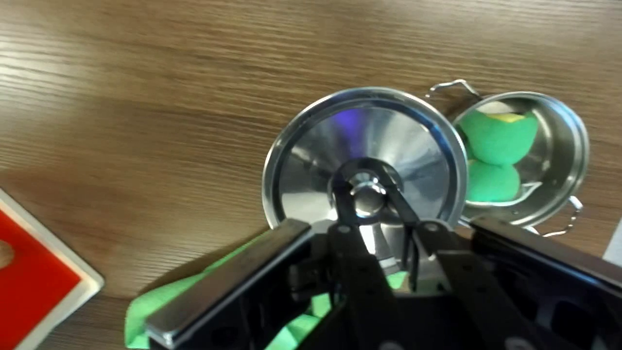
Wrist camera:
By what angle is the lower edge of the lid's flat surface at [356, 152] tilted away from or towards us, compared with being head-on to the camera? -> 7 degrees away from us
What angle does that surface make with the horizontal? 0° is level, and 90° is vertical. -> 11 degrees
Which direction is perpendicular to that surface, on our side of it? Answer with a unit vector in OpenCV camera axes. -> x=0.04, y=0.19, z=-0.98
